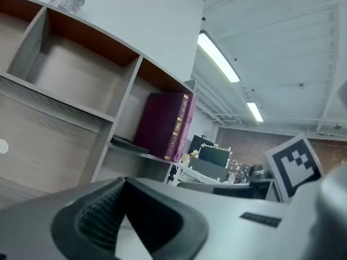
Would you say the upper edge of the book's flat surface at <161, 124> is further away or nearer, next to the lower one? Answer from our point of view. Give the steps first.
Normal (right, down, forward): x=-0.47, y=-0.23, z=-0.85
Result: Further away
